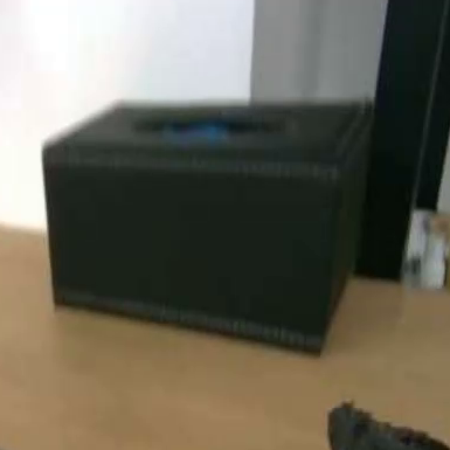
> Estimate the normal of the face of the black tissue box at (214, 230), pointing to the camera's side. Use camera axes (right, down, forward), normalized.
x=-0.34, y=0.25, z=-0.91
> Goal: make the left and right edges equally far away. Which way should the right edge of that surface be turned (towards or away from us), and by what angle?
Turn it away from us by 21 degrees.
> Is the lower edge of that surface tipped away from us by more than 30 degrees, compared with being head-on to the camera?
No.
